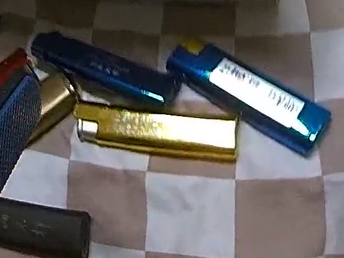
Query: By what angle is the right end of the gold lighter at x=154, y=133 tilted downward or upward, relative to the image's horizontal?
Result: downward by 8°
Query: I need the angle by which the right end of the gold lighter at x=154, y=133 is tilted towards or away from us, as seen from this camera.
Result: towards us by 13°
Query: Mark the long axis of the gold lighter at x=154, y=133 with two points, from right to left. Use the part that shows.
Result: x=237, y=142 and x=72, y=119
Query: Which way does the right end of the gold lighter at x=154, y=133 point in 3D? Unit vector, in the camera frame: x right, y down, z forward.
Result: x=0.98, y=0.12, z=-0.17
